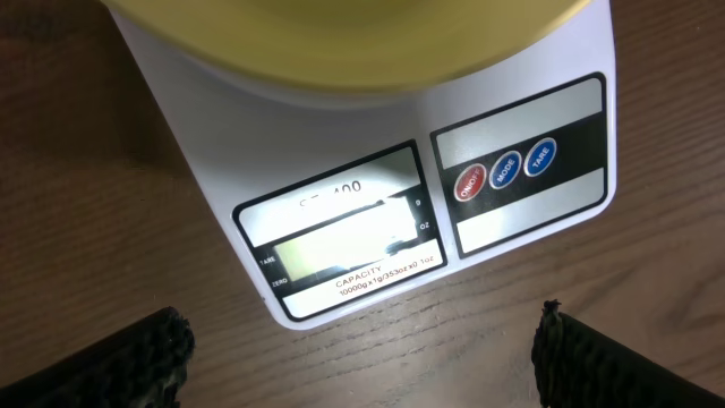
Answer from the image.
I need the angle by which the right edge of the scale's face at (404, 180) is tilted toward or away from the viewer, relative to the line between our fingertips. Away by 10 degrees.
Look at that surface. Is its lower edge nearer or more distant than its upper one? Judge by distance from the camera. More distant.
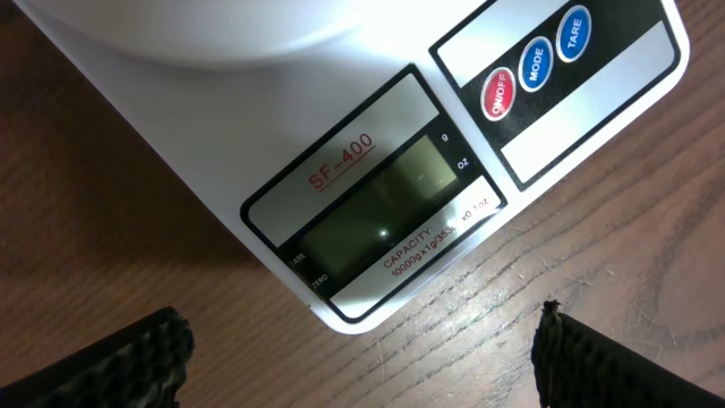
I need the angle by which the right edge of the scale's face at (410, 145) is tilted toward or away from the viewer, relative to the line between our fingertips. Away by 9 degrees.
